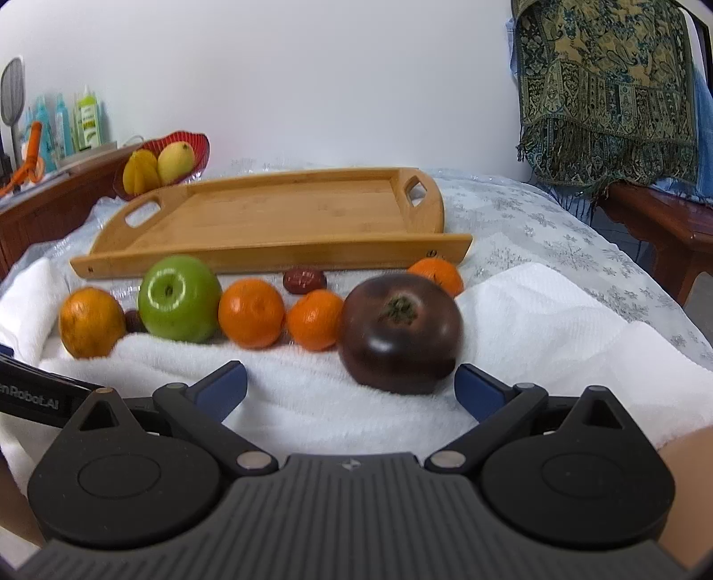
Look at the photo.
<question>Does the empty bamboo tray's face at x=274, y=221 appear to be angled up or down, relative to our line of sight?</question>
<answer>Up.</answer>
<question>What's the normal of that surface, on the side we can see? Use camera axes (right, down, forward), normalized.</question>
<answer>[-0.04, -0.84, -0.53]</answer>
